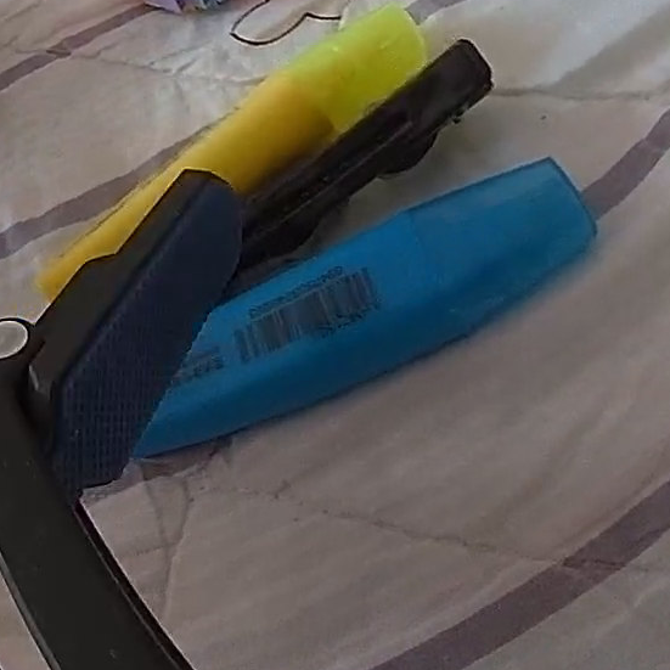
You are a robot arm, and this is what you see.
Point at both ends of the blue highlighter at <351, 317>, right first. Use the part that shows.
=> <575, 187> and <121, 428>
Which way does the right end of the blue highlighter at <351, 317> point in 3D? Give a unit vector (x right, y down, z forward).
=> x=0.85, y=-0.48, z=-0.21
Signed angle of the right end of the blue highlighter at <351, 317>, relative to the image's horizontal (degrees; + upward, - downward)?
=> 28
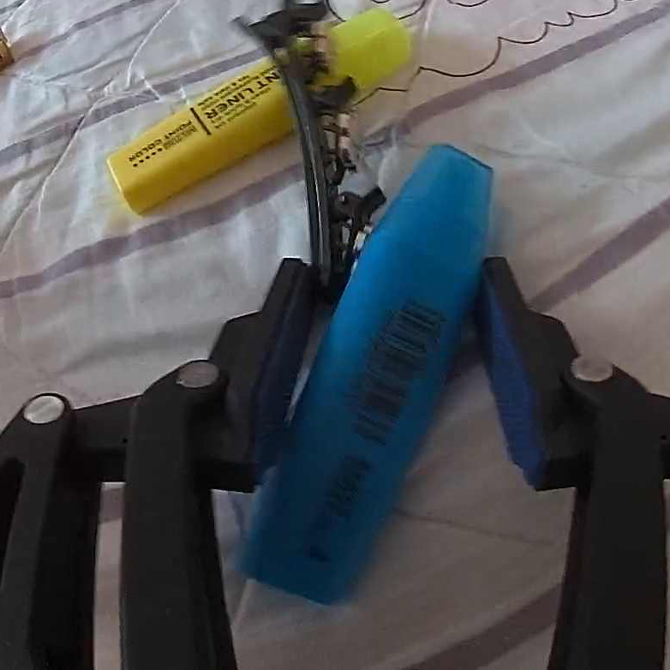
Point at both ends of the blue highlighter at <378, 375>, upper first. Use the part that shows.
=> <461, 150> and <287, 592>
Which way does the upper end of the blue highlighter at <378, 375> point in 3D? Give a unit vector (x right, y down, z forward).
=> x=0.38, y=-0.91, z=0.18
